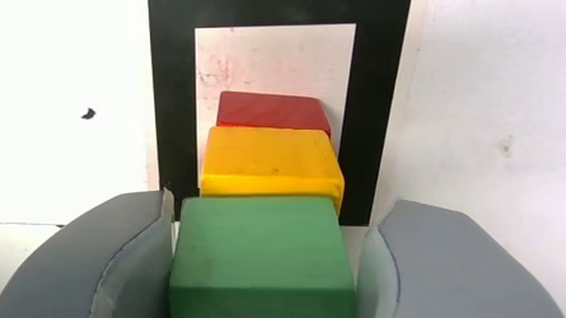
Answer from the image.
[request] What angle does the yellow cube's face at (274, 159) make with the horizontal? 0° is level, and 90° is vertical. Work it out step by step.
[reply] Normal (right, down, forward): [0.09, -0.91, -0.41]
Up: [0.06, 0.39, -0.92]
Result: 88 degrees
